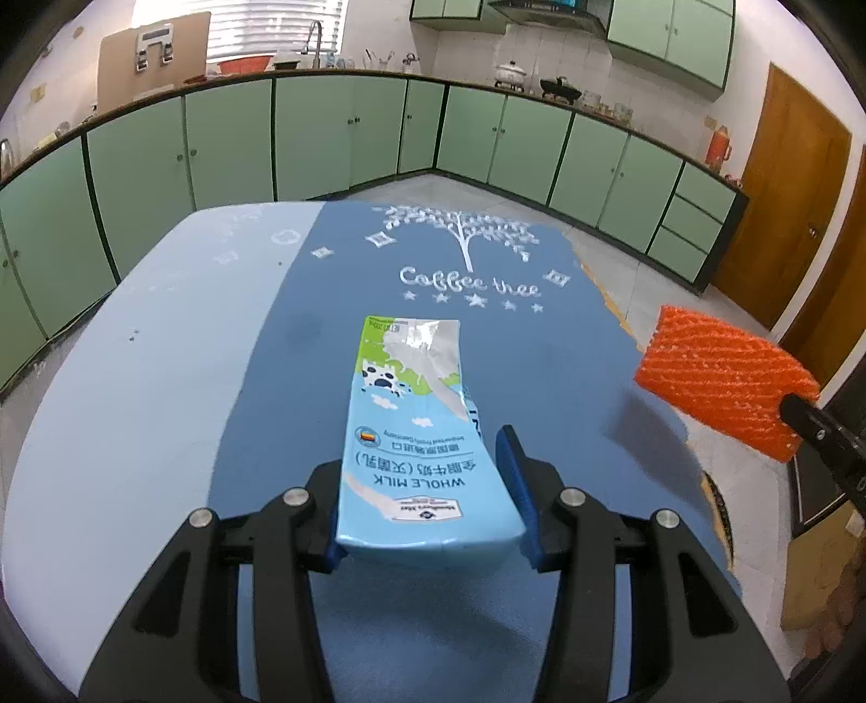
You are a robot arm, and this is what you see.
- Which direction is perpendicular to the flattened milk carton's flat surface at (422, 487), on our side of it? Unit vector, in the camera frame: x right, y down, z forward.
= [0.11, -0.89, -0.45]
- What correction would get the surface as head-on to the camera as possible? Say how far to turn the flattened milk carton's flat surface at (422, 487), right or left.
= Turn it 6 degrees left.
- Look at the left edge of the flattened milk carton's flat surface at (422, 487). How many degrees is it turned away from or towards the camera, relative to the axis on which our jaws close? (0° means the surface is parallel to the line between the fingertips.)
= 6 degrees towards.
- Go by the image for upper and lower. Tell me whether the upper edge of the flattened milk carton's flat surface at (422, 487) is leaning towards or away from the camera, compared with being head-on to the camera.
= Away.
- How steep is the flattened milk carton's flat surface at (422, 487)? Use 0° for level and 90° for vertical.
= 18 degrees.
